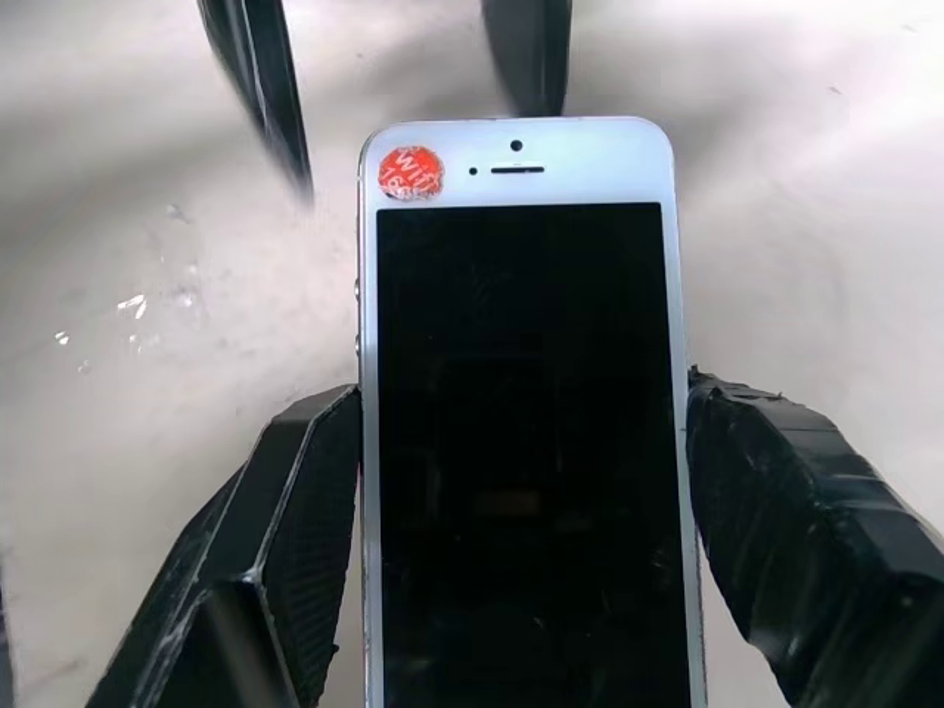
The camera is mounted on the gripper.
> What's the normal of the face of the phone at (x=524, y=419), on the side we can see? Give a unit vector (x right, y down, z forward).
x=0.01, y=-0.20, z=-0.98
